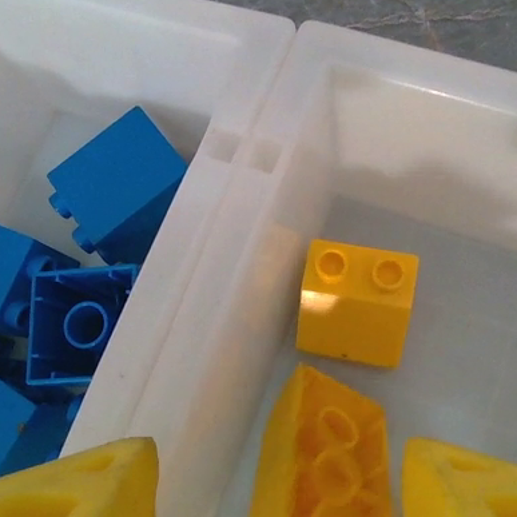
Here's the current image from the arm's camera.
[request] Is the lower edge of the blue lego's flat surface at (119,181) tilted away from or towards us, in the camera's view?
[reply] Towards us.
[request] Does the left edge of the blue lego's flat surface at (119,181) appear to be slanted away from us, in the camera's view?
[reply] Yes.
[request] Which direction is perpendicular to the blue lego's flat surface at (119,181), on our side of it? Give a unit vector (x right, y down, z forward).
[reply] (-0.16, -0.27, -0.95)
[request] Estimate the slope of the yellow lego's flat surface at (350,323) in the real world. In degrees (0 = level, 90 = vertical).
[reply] 65°.
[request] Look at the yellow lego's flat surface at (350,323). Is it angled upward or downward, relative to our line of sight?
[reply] Downward.
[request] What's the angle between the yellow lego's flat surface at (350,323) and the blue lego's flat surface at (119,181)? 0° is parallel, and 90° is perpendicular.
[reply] 64°.
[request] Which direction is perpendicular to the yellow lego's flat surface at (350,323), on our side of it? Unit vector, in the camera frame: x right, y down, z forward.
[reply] (-0.26, 0.74, -0.62)
